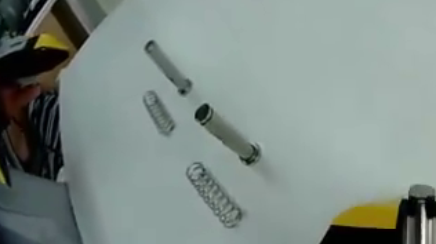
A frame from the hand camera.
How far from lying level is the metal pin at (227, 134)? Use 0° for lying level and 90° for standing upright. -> 87 degrees
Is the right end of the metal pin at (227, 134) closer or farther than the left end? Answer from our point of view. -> farther
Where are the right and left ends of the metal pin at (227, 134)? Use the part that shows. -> (258, 159) and (197, 108)
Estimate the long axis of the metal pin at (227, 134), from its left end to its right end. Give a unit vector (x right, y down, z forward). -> (0.57, 0.47, 0.68)
